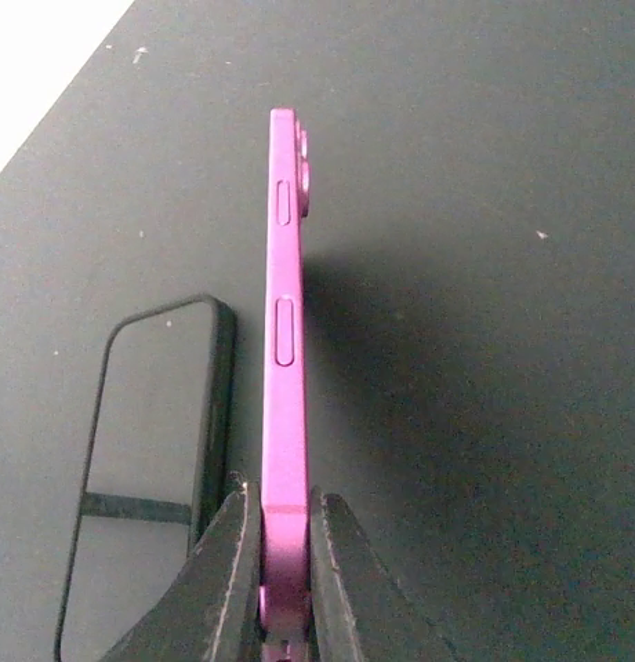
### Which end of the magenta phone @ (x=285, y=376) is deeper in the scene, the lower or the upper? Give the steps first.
Ends: upper (x=282, y=109); lower (x=288, y=661)
Axis, lower to upper (right, down, forward): x=-0.04, y=-0.81, z=0.59
Result: Upper.

